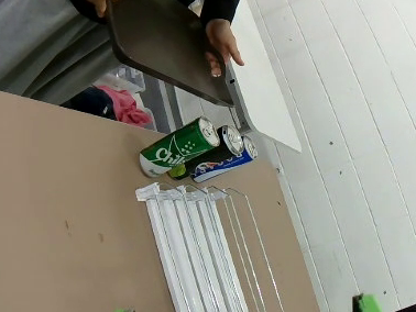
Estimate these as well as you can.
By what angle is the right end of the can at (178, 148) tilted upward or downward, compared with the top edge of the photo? 29 degrees upward
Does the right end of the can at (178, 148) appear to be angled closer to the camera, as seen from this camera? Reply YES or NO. YES
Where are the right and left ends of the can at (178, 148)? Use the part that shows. (214, 128) and (142, 169)
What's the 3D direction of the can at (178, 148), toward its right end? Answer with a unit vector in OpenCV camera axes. [0.80, -0.42, -0.43]
